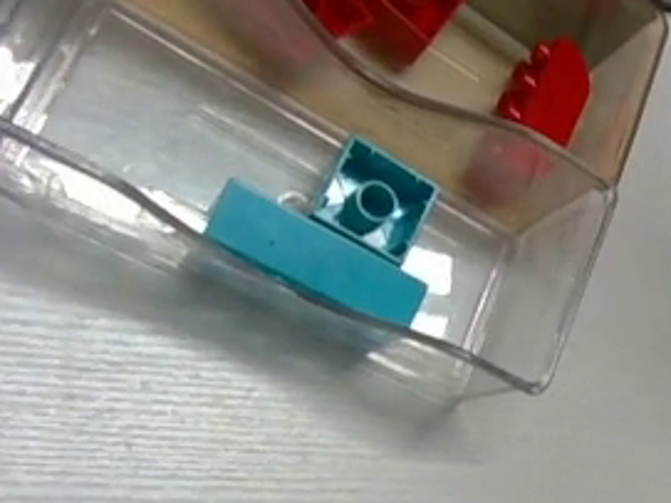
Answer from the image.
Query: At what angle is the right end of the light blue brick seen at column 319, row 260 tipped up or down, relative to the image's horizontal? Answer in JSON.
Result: {"direction": "down", "degrees": 26}
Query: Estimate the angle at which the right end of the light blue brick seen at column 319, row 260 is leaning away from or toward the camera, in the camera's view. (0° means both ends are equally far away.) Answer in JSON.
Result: {"direction": "away", "degrees": 8}
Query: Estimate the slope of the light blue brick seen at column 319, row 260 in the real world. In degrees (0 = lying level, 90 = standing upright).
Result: 0 degrees
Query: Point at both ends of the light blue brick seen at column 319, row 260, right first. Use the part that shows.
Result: column 418, row 307 and column 211, row 208
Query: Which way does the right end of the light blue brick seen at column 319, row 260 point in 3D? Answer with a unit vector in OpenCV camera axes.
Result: (0.89, 0.43, 0.15)
